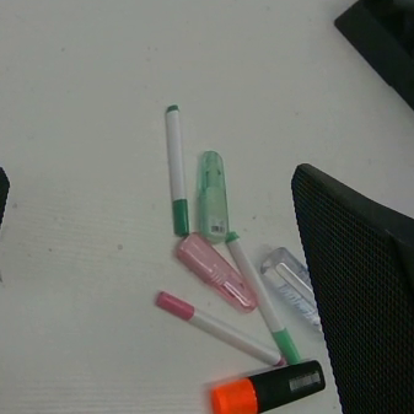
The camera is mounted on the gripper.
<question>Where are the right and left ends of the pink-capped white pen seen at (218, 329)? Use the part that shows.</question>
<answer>(284, 364) and (157, 296)</answer>
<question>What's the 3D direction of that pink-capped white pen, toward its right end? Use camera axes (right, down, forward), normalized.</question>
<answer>[0.83, 0.47, 0.30]</answer>
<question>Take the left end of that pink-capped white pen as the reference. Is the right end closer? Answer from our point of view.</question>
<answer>No</answer>
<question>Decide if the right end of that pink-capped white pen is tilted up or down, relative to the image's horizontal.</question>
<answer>Down</answer>
